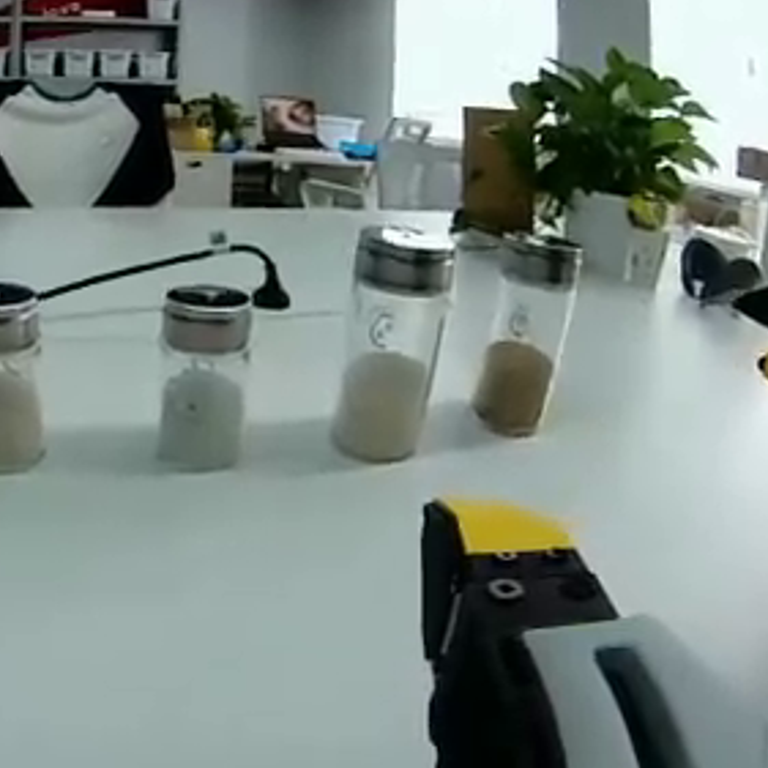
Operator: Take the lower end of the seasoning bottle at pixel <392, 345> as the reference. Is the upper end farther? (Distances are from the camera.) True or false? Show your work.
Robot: Ends: upper <405, 228>; lower <372, 461>
Axis, lower to upper (right, down, forward): x=0.13, y=-0.91, z=-0.40
Result: False
